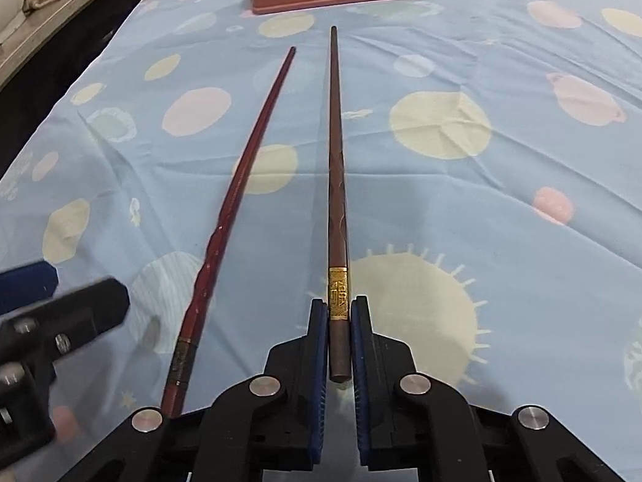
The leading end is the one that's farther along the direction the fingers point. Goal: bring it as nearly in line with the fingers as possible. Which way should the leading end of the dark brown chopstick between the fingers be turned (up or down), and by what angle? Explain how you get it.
Ends: upper (333, 27); lower (341, 383)
Axis, lower to upper (right, down, forward): [0.01, -0.81, 0.58]
Fingers: [0.05, -0.31, 0.95]
Result: Turn it down by 36°
